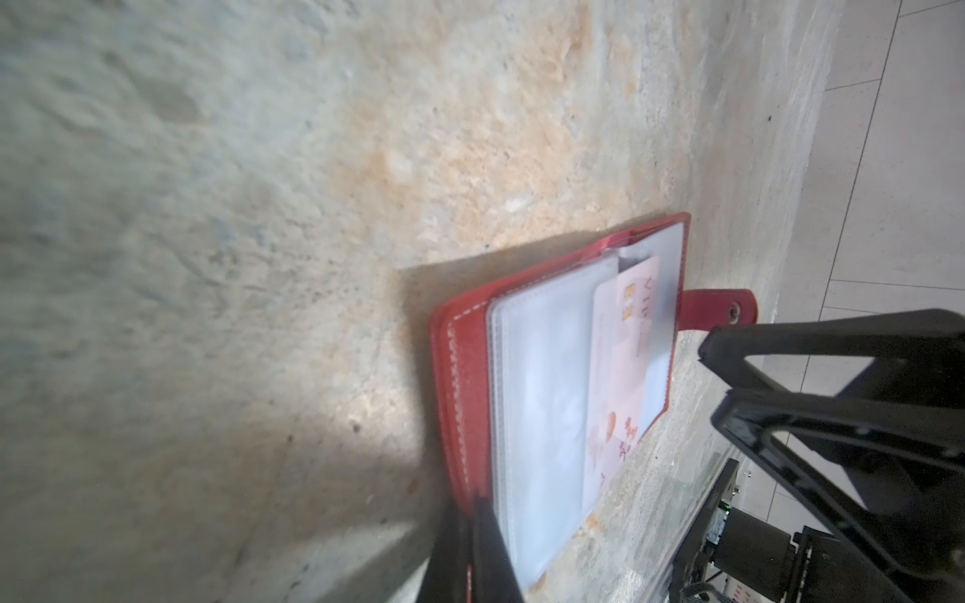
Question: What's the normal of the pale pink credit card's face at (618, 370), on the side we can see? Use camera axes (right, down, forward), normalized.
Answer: [0.71, 0.14, -0.69]

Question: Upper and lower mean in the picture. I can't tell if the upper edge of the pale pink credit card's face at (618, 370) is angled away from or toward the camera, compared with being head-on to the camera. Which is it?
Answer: Toward.

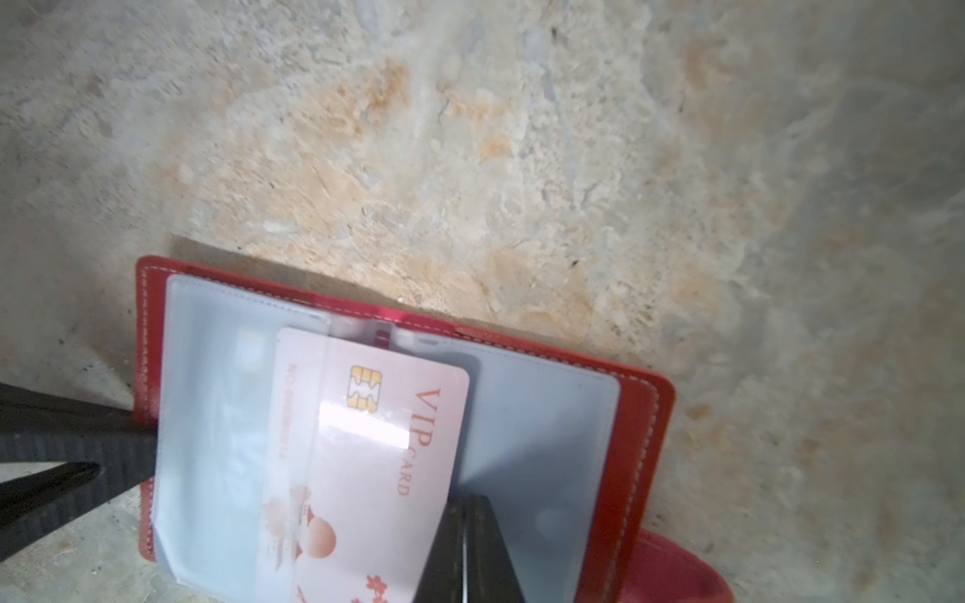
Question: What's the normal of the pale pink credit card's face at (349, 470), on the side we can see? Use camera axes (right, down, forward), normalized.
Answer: [-0.13, 0.03, -0.99]

